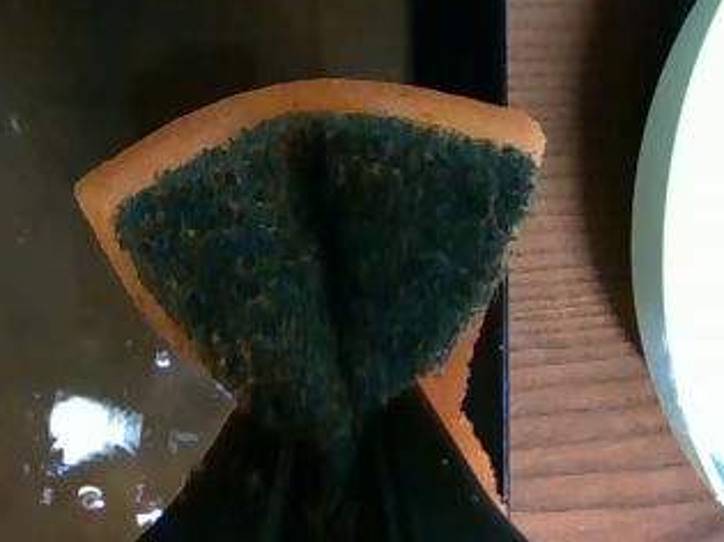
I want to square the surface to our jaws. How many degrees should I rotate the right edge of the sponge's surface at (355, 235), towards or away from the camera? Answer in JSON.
{"turn": "towards", "degrees": 3}
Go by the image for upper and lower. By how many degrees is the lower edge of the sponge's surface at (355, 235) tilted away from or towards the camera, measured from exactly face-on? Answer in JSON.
{"direction": "towards", "degrees": 6}
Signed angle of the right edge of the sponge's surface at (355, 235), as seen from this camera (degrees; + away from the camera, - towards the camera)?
5
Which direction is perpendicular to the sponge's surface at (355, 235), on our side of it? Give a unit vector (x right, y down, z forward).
[0.09, -0.07, -0.99]
